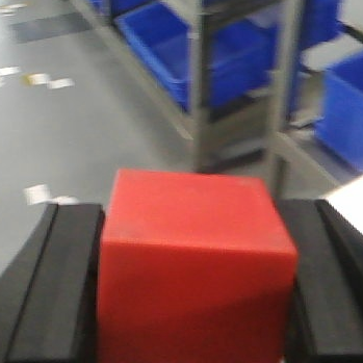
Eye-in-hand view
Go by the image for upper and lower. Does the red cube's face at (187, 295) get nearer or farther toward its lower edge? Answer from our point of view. farther
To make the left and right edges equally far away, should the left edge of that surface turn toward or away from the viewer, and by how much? turn it away from the viewer by 3°
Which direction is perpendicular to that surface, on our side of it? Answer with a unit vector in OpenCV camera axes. (0.03, 0.51, -0.86)
